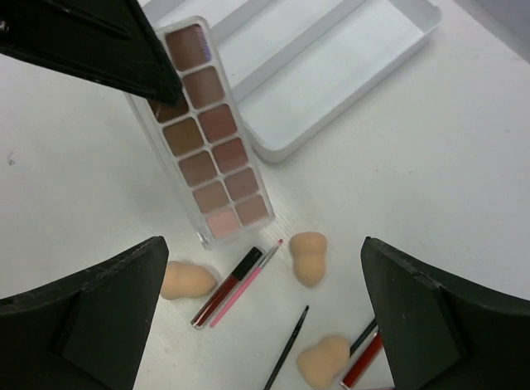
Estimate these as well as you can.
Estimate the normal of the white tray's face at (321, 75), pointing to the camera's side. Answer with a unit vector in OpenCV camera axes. [-0.01, -0.21, -0.98]
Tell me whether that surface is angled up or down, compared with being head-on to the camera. up
